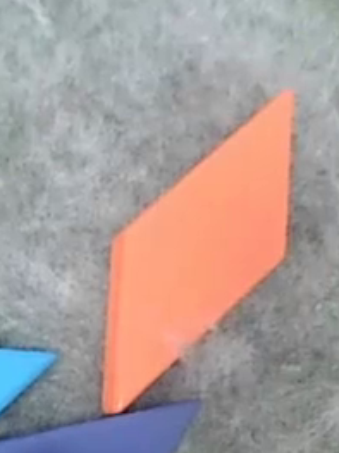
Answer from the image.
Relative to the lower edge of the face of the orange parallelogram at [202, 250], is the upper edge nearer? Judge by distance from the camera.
no
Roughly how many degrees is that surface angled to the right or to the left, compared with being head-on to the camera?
right by 23 degrees
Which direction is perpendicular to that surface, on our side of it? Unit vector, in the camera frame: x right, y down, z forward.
x=0.34, y=-0.22, z=-0.91
